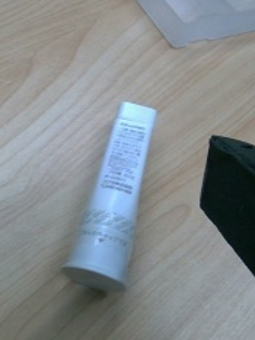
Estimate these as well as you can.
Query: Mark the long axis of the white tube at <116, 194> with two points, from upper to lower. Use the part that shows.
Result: <140, 104> and <92, 287>
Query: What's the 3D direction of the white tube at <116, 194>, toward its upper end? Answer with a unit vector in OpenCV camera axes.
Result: (0.20, -0.79, 0.58)
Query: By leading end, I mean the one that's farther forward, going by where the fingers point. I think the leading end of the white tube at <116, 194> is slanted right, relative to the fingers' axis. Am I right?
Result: yes
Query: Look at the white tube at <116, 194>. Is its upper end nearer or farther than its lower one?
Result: farther
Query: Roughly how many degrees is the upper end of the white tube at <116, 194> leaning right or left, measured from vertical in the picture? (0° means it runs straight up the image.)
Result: right by 15 degrees
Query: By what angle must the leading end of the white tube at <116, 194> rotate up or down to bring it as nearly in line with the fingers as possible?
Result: turn it down by 37 degrees
